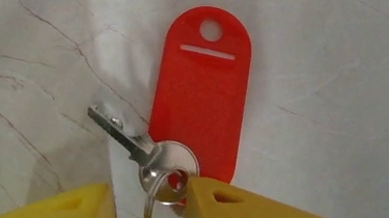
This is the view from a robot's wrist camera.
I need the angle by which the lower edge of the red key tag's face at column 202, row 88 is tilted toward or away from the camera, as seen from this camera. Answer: toward the camera by 7 deg
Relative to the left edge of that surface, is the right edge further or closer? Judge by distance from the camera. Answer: further
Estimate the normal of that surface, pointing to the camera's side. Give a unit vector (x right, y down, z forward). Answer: x=0.24, y=-0.08, z=-0.97
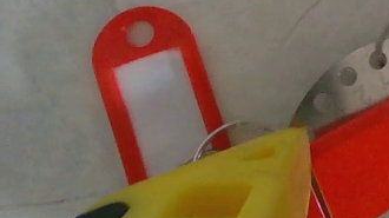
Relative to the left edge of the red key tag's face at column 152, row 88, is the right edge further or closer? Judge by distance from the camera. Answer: closer
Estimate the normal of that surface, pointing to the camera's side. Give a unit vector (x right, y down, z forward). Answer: x=-0.14, y=0.08, z=-0.99
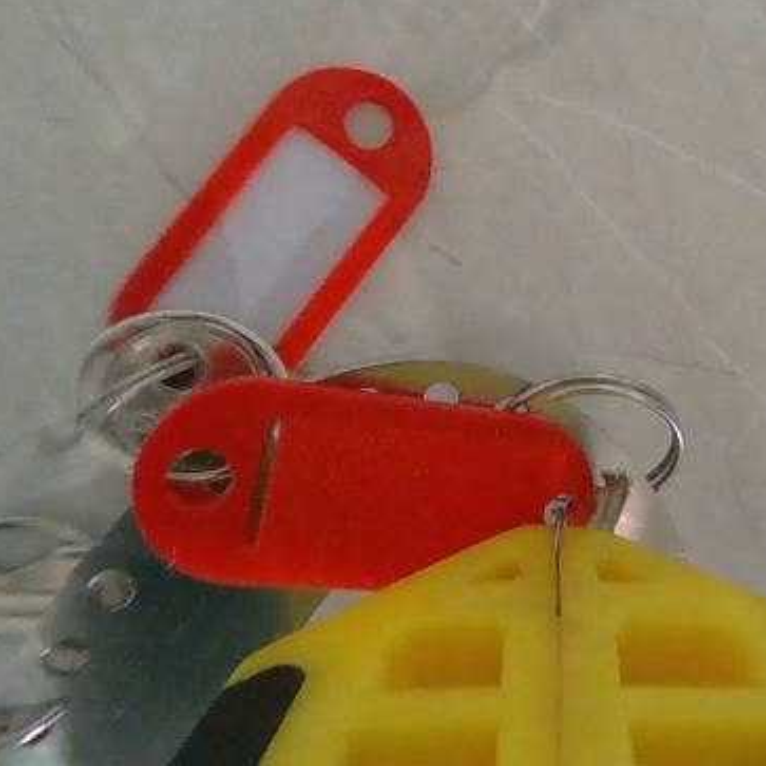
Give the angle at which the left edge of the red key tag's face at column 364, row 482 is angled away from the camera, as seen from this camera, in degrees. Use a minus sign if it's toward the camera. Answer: 1
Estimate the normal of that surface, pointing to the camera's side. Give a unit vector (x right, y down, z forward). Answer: x=-0.01, y=0.12, z=-0.99
